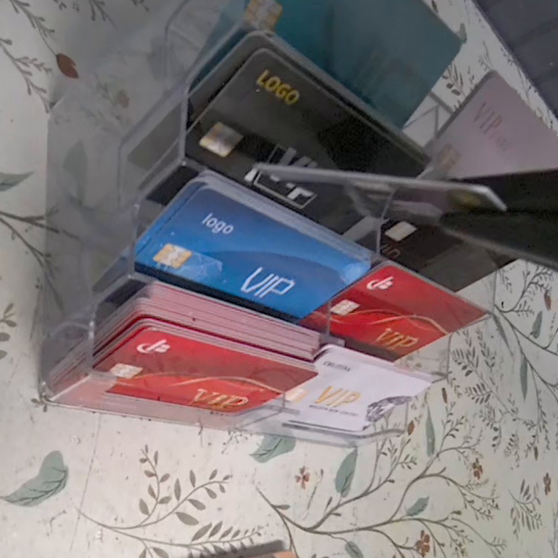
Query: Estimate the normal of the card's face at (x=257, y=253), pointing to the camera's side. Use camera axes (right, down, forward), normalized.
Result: x=0.27, y=0.81, z=-0.52
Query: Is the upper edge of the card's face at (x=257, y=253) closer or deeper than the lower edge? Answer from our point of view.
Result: Closer.
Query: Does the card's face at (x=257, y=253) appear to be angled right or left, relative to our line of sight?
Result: Right.
